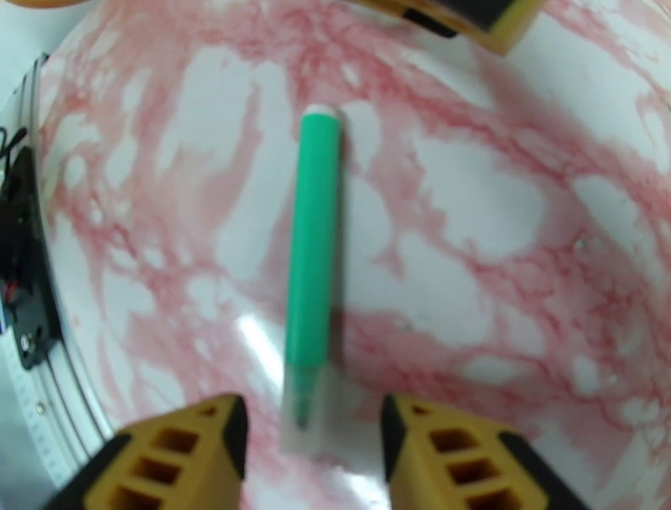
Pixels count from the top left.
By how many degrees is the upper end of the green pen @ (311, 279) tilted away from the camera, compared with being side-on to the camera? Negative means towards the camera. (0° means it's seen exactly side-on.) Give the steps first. Ends: upper (322, 105); lower (300, 450)
Axis, lower to upper (right, down, forward): x=0.06, y=-0.99, z=0.10
Result: 2
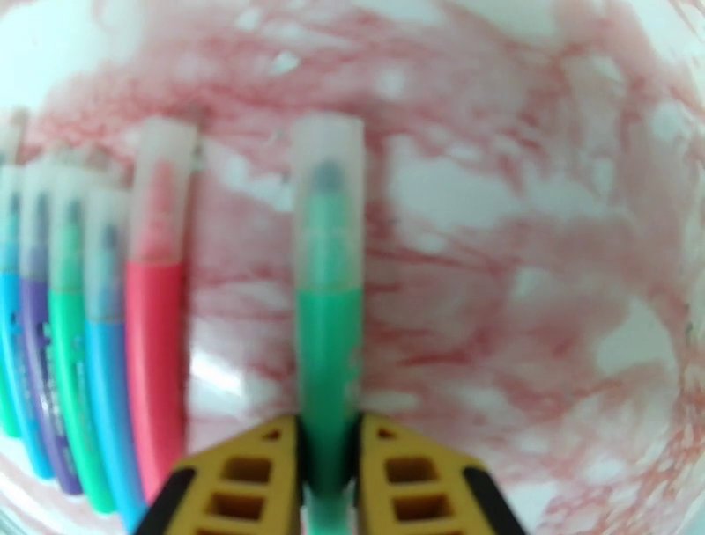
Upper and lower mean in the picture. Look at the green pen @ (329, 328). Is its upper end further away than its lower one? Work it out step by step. Ends: upper (331, 113); lower (327, 534)
Axis, lower to upper (right, down, forward): x=0.01, y=-1.00, z=-0.07
Result: No
